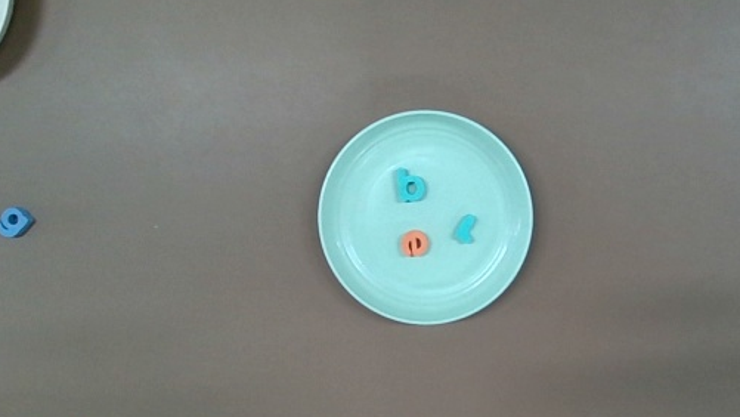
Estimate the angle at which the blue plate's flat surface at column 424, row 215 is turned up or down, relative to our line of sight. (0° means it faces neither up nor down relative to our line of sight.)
Down by 4 degrees.

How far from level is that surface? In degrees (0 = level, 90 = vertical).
0 degrees.

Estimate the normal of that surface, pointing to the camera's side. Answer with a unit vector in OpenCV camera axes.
x=-0.15, y=0.06, z=-0.99

